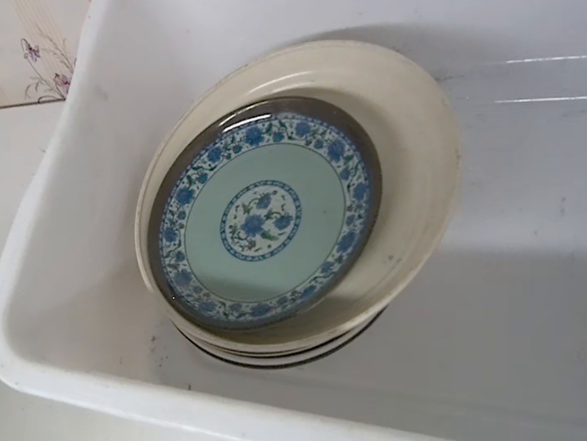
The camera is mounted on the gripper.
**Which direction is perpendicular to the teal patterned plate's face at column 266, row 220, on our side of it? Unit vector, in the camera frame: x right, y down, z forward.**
(-0.31, -0.46, -0.83)

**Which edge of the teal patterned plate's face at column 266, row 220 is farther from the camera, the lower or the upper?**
Upper

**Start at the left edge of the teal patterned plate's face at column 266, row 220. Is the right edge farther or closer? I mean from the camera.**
Closer

